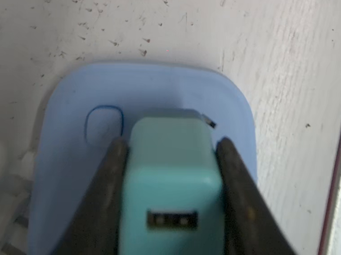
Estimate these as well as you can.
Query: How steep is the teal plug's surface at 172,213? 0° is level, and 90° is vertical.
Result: 9°
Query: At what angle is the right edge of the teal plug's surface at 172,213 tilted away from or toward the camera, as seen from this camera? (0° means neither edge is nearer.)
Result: 0°
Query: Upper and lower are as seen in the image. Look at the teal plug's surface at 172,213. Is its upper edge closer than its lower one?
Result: yep
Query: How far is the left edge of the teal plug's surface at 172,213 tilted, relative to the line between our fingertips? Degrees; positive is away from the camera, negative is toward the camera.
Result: 1
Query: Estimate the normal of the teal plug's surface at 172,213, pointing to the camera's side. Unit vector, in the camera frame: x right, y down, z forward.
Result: x=0.00, y=0.35, z=-0.94
